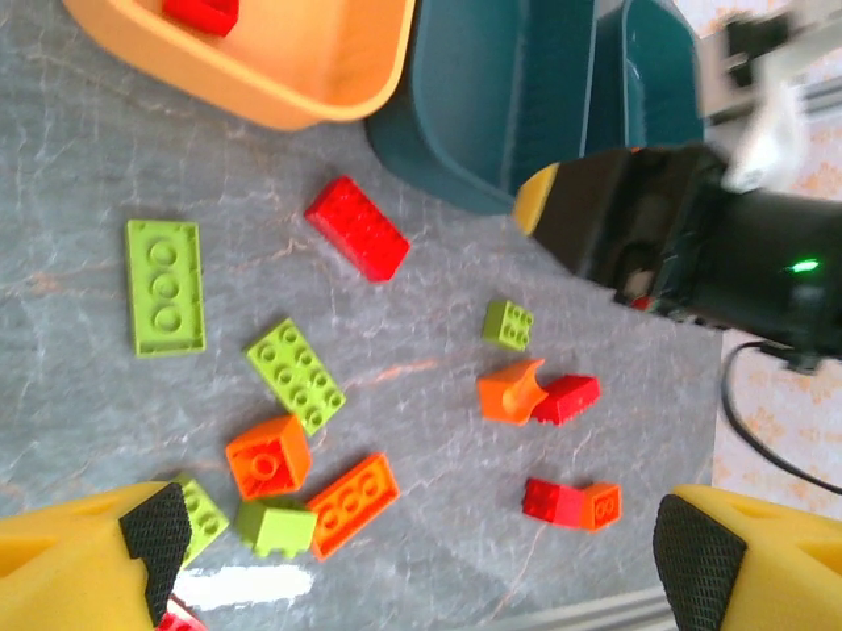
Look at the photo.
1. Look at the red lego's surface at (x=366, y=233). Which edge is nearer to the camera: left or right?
the left edge
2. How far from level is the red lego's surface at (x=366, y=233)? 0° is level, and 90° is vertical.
4°
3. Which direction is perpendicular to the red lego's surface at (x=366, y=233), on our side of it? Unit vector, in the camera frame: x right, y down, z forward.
x=0.60, y=0.03, z=-0.80
